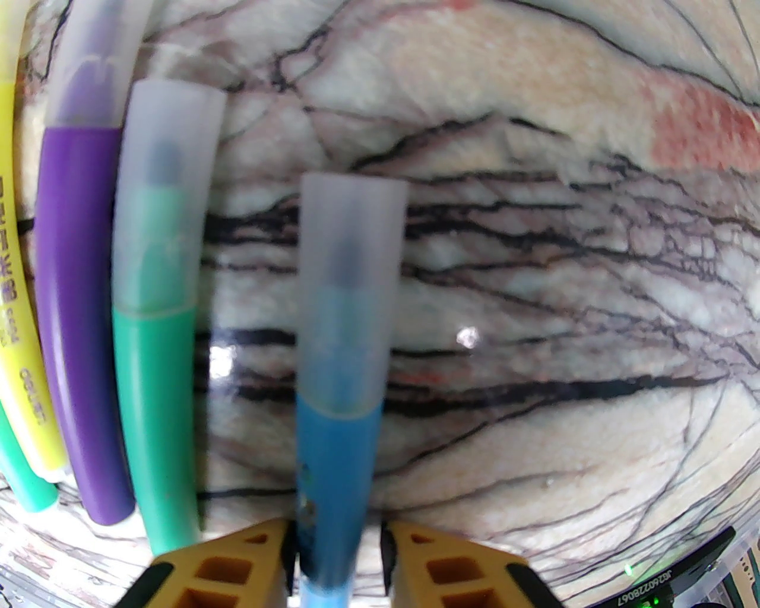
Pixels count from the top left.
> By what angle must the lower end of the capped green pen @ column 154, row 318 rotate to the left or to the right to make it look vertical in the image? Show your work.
Ends: lower column 180, row 554; upper column 178, row 80
Result: 0°
